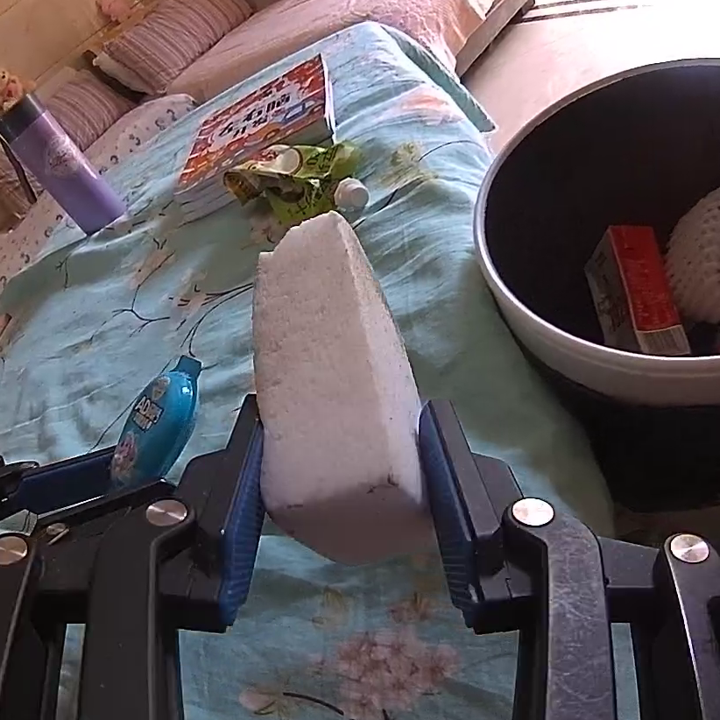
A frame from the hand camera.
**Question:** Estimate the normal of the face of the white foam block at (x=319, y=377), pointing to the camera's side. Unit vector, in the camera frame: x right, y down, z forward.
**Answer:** (-0.32, -0.51, -0.80)

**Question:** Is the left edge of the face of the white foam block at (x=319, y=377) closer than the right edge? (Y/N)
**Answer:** N

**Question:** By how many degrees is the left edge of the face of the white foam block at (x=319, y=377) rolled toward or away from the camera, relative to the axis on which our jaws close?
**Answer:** 21 degrees away

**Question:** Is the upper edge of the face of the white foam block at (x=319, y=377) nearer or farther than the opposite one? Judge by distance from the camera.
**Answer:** farther

